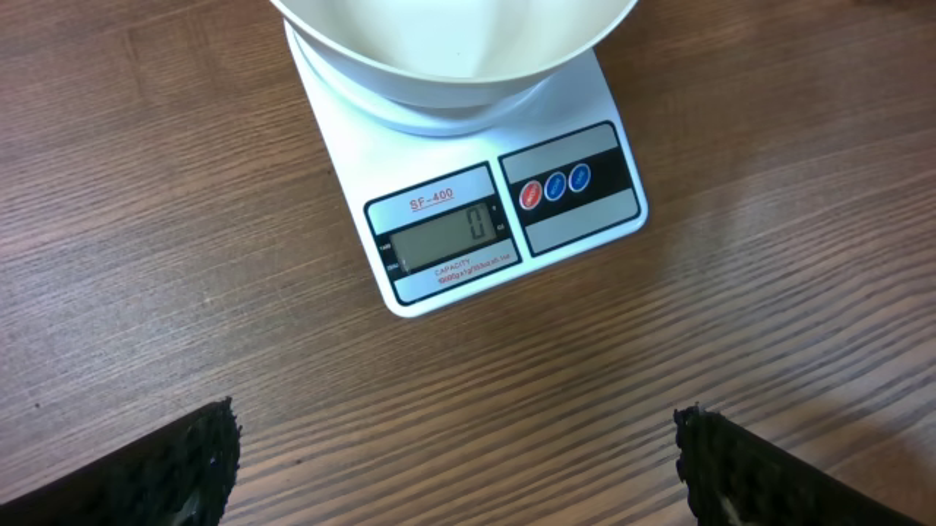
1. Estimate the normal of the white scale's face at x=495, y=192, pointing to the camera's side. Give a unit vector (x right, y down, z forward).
(0.17, 0.02, -0.99)
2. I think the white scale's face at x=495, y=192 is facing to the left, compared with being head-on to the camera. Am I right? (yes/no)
No
